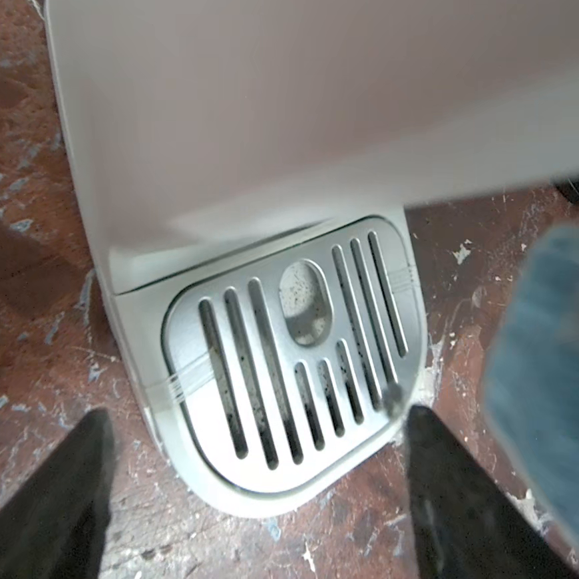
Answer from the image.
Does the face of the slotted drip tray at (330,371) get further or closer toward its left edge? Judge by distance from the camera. closer
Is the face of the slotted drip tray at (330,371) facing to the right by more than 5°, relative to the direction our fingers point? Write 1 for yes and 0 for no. 1
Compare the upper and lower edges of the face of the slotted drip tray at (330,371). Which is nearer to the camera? the upper edge
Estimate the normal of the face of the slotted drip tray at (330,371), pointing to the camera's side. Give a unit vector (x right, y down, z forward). x=0.47, y=0.11, z=-0.88
